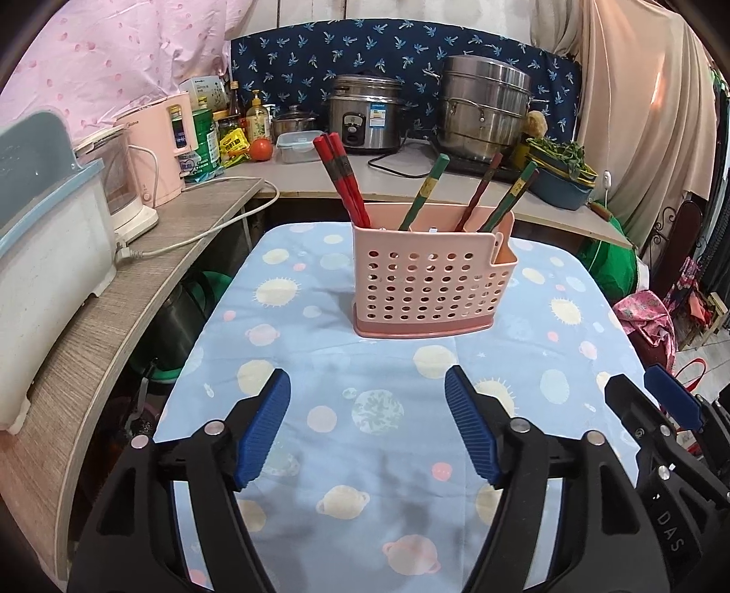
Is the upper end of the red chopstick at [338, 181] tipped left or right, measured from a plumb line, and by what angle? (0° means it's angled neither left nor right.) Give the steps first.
Ends: upper [317, 137]; lower [360, 226]
Axis, lower to upper (right, down, forward): x=-0.28, y=-0.44, z=-0.85
Up: x=0.01, y=-0.73, z=-0.68
Result: Left by 20°.
